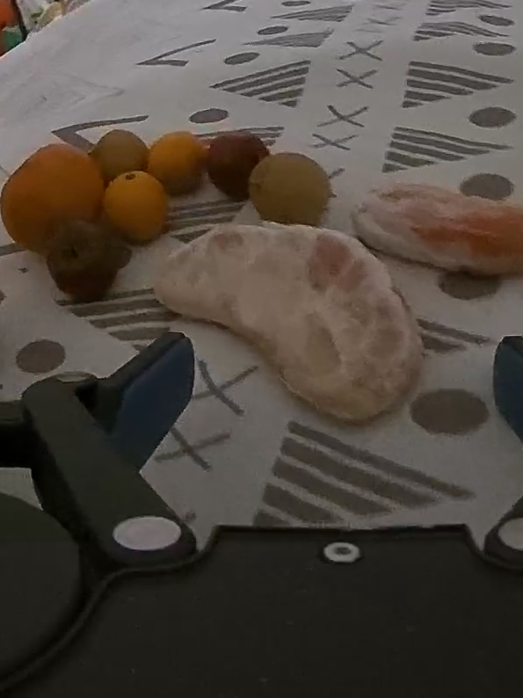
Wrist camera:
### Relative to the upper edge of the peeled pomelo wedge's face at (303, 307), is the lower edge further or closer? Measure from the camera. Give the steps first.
Normal (right, down, forward): [-0.42, -0.42, -0.81]
Result: Closer

